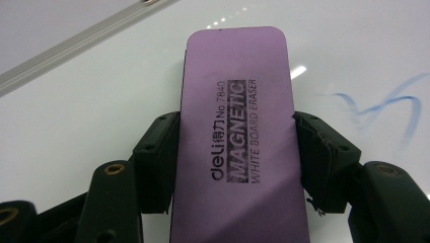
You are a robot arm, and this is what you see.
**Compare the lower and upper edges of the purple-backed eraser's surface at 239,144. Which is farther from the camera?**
The upper edge.

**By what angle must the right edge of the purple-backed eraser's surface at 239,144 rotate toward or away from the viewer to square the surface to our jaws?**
Turn it away from the viewer by 4 deg.

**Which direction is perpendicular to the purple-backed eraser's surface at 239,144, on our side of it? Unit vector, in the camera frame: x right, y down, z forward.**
x=-0.08, y=-0.33, z=-0.94

